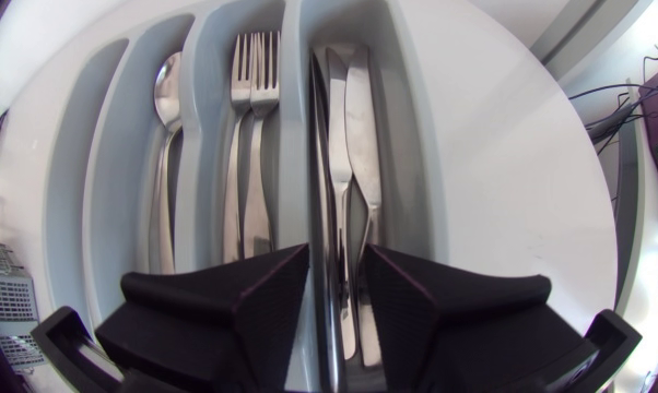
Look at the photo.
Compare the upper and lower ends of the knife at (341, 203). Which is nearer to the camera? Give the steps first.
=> Ends: upper (334, 48); lower (347, 358)
Axis, lower to upper (right, down, forward): (-0.03, -0.98, 0.19)
Result: the lower end
